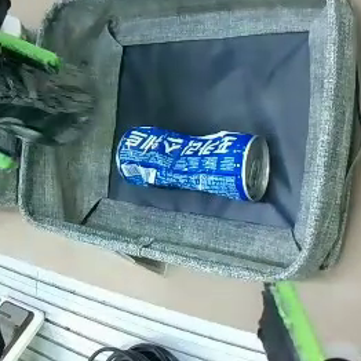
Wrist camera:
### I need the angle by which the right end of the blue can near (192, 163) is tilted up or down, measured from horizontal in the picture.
7° down

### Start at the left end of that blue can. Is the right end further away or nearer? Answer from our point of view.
Nearer

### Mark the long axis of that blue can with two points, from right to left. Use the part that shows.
(269, 172) and (116, 153)

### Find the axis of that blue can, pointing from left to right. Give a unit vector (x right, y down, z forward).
(0.84, 0.12, -0.53)

